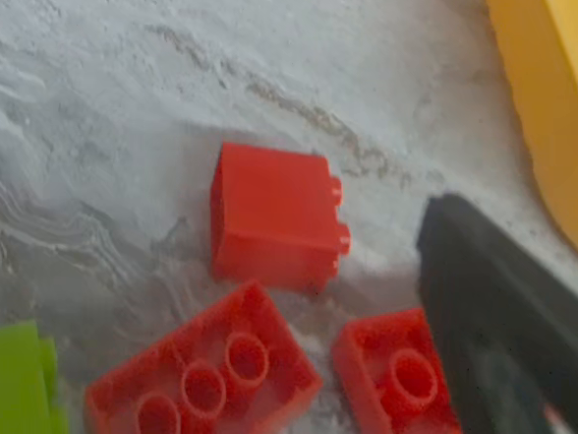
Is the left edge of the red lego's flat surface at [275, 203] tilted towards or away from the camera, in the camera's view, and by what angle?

15° towards the camera.

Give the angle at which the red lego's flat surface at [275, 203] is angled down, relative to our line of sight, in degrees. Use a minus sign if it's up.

-27

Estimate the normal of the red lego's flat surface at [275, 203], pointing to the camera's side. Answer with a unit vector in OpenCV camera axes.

x=0.24, y=-0.42, z=-0.87

